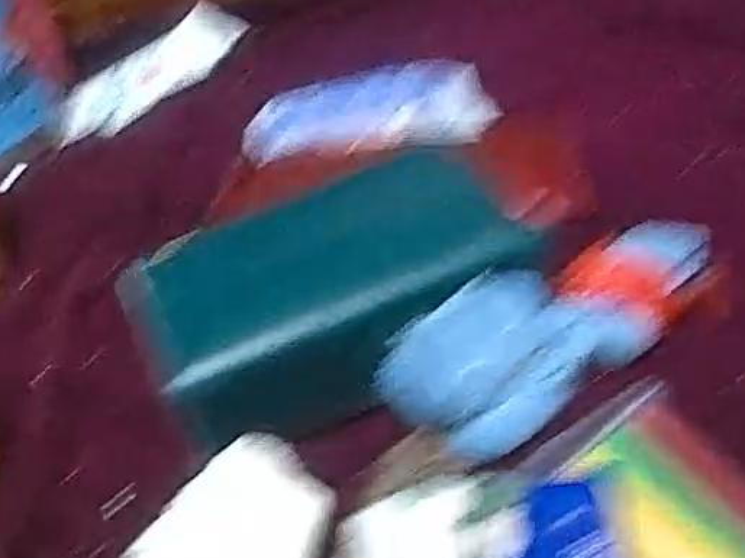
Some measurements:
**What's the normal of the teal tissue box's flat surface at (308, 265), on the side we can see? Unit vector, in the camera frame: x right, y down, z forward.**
(-0.18, -0.75, -0.64)

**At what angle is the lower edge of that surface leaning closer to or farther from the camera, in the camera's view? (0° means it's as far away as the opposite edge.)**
Closer by 51 degrees.

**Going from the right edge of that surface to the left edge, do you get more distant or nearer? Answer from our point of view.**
More distant.

